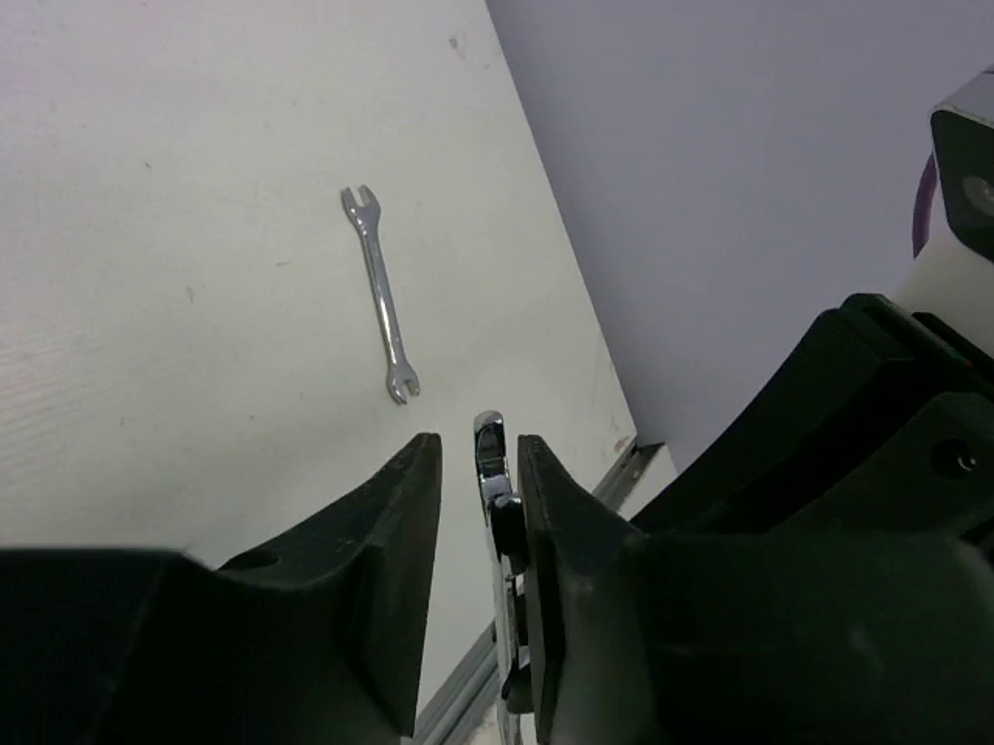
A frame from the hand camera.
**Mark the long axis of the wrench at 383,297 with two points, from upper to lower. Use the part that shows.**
357,186 and 407,403

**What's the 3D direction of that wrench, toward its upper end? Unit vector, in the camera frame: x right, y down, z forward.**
[-0.23, -0.97, 0.07]

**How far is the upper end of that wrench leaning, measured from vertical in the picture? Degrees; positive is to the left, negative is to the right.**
13

